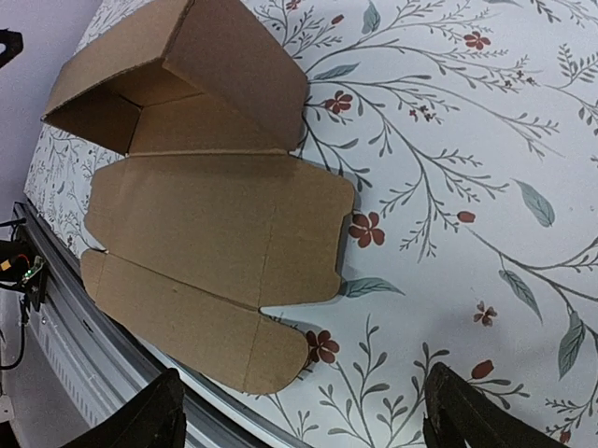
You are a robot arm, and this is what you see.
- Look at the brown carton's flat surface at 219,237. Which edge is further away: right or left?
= The left edge
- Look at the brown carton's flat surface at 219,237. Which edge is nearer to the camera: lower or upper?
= The lower edge
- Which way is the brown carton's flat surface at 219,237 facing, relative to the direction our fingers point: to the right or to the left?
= To the left
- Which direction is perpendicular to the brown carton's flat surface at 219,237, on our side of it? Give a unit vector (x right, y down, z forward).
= [-0.45, -0.16, -0.88]
